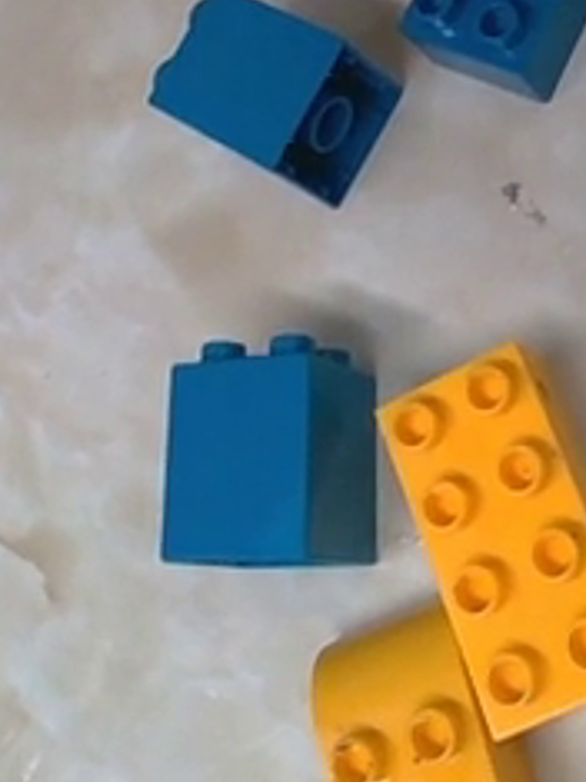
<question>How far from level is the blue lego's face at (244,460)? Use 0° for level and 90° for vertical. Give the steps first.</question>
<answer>Normal (right, down, forward): x=-0.48, y=-0.15, z=-0.87
Up: x=-0.47, y=-0.15, z=-0.87
Result: 1 degree</answer>
